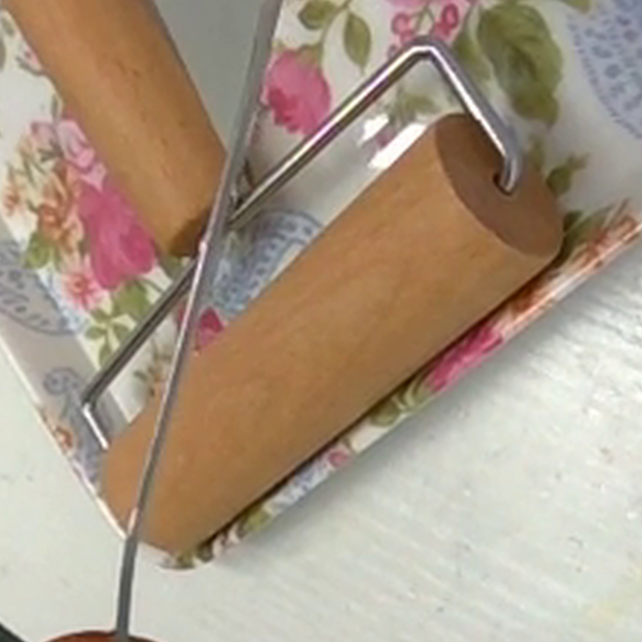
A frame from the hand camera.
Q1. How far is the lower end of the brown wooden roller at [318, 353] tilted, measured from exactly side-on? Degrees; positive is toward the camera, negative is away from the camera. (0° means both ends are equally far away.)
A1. -35

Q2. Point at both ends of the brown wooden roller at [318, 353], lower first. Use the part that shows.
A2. [143, 537] and [512, 148]

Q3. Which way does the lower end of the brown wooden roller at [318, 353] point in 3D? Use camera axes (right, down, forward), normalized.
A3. x=-0.58, y=0.62, z=0.53

